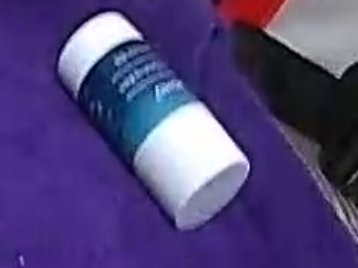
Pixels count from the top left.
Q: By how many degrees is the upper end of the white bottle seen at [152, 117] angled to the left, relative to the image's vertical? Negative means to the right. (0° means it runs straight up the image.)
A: 38
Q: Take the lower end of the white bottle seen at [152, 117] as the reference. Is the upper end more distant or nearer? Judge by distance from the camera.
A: More distant
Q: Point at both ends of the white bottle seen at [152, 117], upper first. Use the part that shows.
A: [78, 26] and [222, 210]
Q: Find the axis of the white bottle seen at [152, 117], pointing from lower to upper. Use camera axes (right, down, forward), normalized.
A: [-0.60, -0.72, 0.35]
